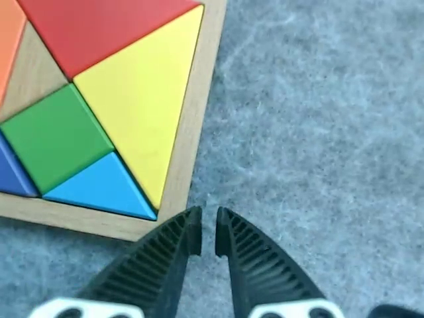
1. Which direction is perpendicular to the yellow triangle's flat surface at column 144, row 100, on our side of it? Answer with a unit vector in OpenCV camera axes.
x=0.05, y=-0.14, z=-0.99
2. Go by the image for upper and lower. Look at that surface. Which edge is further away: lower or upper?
Upper.
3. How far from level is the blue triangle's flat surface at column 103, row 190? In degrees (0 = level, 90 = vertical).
1 degree.
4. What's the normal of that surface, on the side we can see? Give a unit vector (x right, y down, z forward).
x=0.04, y=-0.13, z=-0.99
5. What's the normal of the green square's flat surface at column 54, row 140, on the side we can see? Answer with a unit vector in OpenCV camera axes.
x=0.04, y=-0.13, z=-0.99
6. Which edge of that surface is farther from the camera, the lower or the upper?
Upper.
